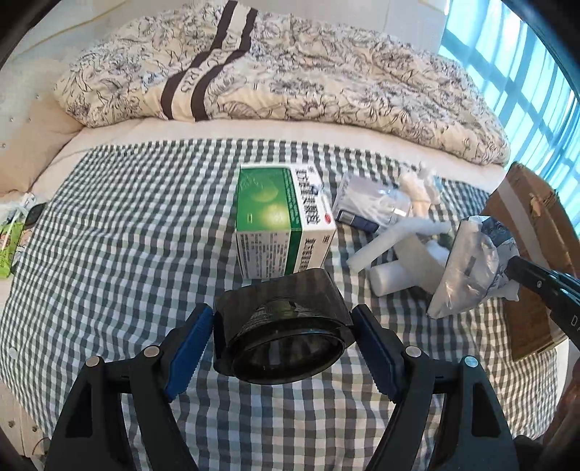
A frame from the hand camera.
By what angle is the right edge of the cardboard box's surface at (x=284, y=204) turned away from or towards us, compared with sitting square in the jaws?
2° away.

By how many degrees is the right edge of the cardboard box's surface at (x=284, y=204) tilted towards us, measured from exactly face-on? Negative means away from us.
-5

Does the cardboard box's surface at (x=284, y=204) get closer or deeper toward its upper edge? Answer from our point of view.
Deeper.

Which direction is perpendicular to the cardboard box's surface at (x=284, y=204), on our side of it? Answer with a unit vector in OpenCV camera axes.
[0.08, -0.60, -0.79]

